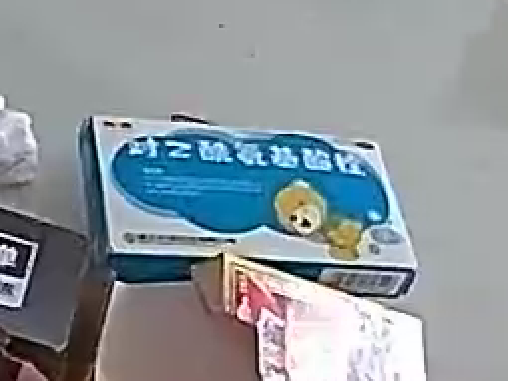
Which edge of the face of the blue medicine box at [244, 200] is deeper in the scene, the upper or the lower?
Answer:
The upper edge
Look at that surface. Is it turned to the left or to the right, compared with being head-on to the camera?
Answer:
To the right
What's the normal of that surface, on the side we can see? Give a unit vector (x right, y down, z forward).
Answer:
(0.27, -0.65, -0.71)
